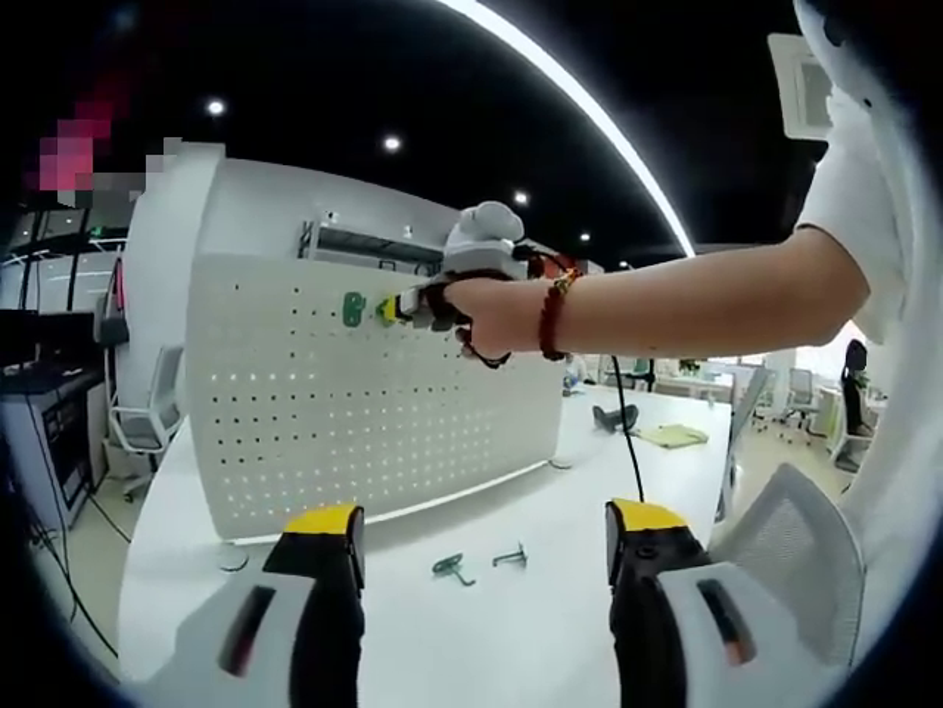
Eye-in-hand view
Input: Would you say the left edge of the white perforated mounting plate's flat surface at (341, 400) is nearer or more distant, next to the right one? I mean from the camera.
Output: Nearer.
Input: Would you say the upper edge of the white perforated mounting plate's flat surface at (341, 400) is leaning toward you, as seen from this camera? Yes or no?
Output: Yes.
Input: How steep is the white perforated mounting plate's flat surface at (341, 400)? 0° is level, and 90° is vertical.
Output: 90 degrees.
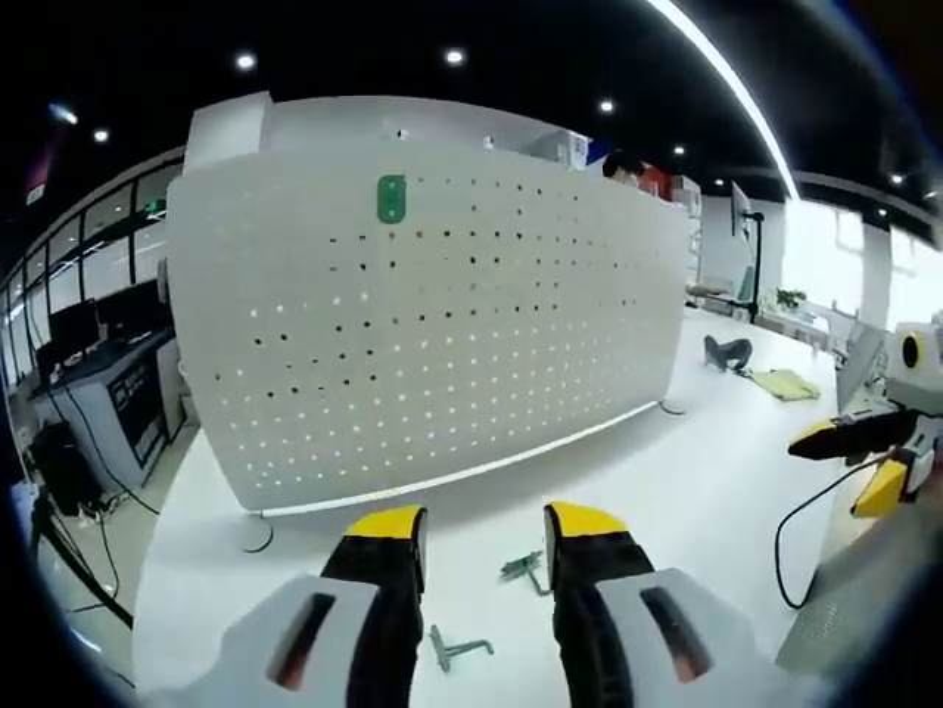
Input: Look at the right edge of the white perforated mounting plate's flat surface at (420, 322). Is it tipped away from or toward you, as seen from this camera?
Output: Away.
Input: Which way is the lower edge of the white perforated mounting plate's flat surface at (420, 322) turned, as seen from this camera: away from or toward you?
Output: Away.
